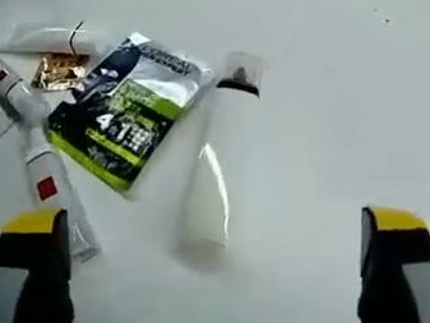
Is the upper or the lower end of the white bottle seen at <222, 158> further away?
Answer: upper
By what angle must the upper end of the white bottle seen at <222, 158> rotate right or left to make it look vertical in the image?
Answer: turn it 13 degrees left
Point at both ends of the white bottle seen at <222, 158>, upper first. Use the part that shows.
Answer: <245, 54> and <197, 262>
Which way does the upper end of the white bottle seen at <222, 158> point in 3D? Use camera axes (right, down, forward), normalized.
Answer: x=0.22, y=-0.88, z=0.43
